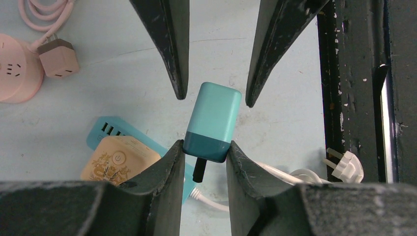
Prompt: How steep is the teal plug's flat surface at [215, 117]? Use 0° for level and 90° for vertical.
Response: 13°

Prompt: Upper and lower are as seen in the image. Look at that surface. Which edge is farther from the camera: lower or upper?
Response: upper

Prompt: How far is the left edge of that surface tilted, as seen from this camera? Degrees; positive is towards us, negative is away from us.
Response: 4

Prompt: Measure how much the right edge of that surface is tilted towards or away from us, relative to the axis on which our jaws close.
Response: away by 2°

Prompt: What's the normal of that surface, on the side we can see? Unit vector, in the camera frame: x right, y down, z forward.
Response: [0.03, -0.16, -0.99]

